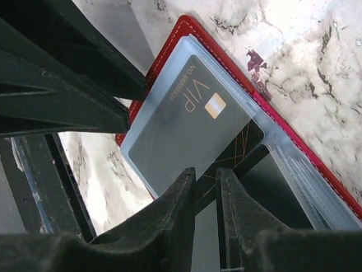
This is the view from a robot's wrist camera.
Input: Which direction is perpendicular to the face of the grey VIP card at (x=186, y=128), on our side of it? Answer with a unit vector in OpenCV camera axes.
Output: x=-0.67, y=0.22, z=-0.71
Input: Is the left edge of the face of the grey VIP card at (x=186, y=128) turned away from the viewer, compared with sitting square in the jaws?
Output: Yes.
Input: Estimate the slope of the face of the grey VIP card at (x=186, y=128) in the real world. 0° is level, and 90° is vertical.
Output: 3°.
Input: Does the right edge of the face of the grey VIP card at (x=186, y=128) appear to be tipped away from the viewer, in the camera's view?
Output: No.
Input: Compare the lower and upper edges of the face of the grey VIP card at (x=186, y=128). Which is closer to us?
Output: Upper.
